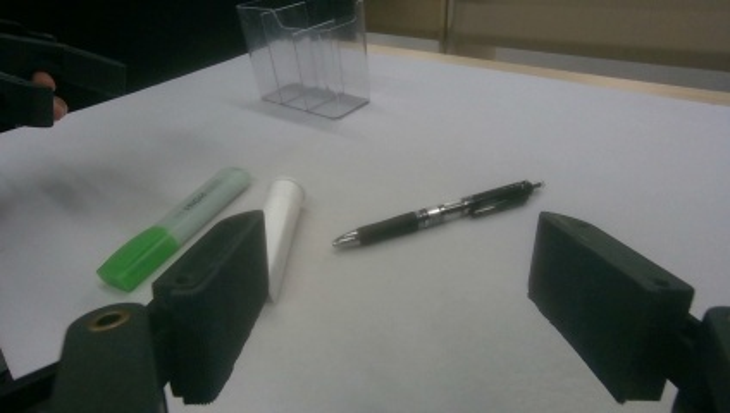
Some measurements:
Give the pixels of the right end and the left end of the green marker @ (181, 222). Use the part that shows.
(243, 169) and (110, 285)

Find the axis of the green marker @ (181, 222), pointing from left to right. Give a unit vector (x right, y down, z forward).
(0.38, -0.60, 0.70)

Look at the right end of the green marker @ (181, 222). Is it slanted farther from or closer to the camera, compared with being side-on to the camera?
Farther.

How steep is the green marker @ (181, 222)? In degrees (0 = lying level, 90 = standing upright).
1 deg.

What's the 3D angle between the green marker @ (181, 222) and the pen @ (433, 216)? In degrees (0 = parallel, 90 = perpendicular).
49 deg.

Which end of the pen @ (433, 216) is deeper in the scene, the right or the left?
Right.

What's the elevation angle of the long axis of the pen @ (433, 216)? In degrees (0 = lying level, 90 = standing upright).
0 deg.

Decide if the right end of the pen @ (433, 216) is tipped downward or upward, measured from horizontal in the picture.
Up.

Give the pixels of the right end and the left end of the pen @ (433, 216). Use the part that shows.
(544, 186) and (332, 244)

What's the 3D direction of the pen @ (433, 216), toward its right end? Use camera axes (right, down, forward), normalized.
(0.95, -0.24, 0.21)

